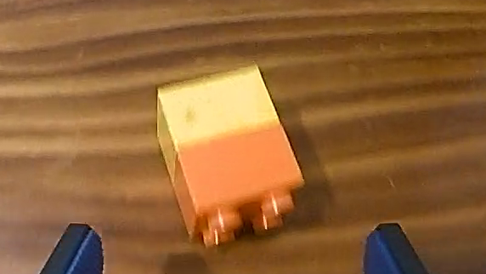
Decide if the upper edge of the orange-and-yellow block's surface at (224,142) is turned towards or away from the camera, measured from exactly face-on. away
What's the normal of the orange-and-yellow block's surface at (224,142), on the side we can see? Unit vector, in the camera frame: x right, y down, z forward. x=0.14, y=-0.39, z=-0.91
